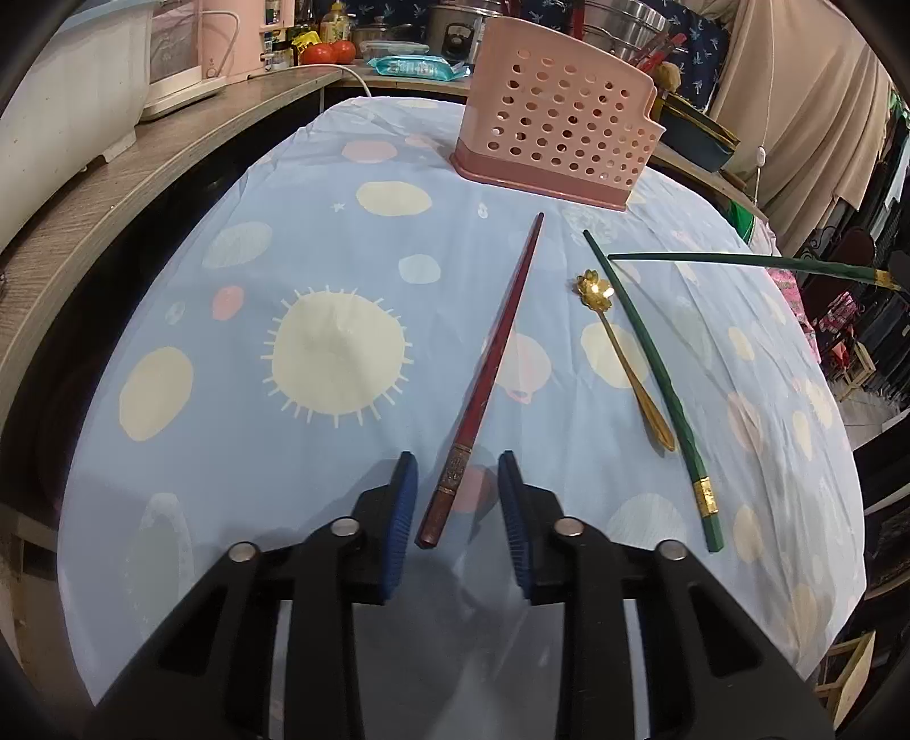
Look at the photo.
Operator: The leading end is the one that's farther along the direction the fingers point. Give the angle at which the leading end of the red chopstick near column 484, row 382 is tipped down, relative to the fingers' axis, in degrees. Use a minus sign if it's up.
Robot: -37
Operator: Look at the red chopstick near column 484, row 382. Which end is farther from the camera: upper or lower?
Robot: the upper end
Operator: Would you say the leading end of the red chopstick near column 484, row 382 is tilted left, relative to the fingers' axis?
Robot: nope
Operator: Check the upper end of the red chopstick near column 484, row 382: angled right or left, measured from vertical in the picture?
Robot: right
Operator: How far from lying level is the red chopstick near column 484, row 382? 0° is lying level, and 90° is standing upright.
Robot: 0°
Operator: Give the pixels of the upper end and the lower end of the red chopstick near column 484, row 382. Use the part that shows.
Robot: column 540, row 212 and column 424, row 549
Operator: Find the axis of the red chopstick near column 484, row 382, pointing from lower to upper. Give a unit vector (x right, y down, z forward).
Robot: (0.31, -0.75, 0.58)
